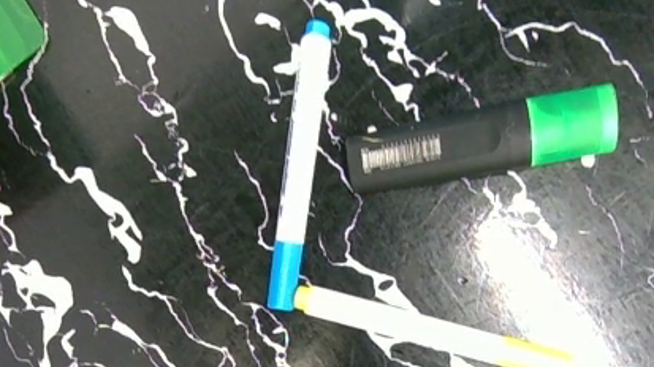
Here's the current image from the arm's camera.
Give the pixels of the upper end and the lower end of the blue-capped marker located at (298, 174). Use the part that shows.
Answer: (320, 20) and (278, 310)
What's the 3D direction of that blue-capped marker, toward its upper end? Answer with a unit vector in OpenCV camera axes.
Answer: x=0.14, y=-0.98, z=0.16
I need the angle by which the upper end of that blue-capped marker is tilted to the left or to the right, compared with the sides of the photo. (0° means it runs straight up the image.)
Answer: To the right by 8 deg
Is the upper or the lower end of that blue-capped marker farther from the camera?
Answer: The upper end
